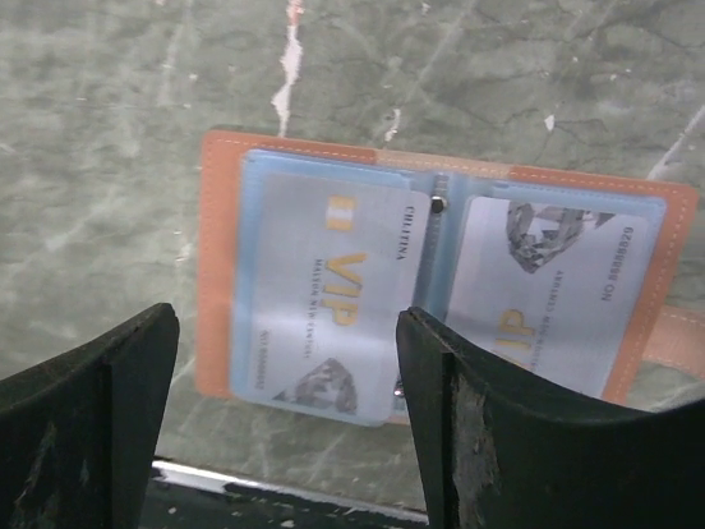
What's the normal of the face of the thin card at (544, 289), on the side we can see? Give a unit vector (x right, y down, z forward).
[0.02, 0.32, -0.95]
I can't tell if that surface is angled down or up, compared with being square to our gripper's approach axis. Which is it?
up
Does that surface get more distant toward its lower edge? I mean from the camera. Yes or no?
yes
